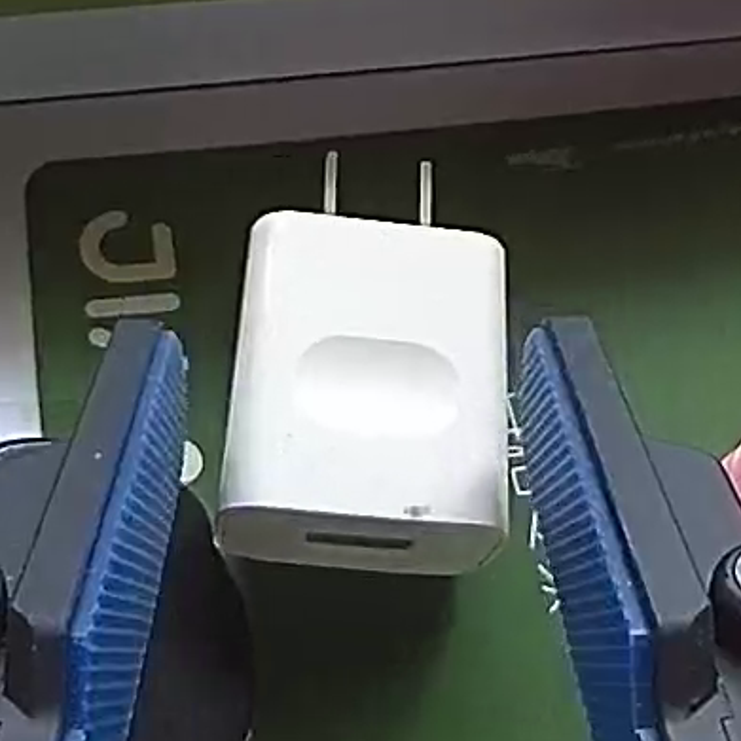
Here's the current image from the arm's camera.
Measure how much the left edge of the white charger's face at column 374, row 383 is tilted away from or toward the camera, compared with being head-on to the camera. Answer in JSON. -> {"direction": "toward", "degrees": 9}
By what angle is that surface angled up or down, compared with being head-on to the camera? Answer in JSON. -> {"direction": "up", "degrees": 23}
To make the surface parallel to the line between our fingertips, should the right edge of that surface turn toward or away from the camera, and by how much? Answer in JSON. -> {"turn": "toward", "degrees": 6}
